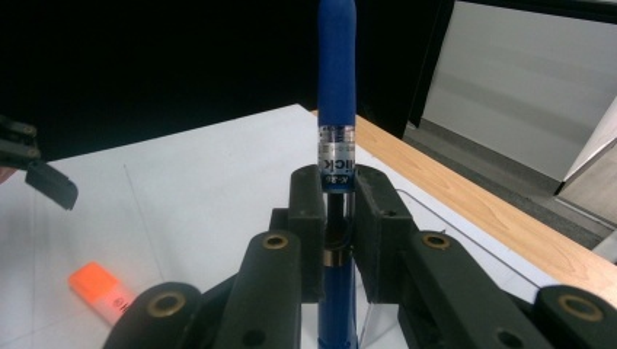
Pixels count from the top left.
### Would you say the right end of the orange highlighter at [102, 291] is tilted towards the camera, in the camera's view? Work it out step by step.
Ends: right [125, 313]; left [79, 268]
Axis, left to right (right, down, forward): [0.82, 0.37, -0.43]
Result: Yes.

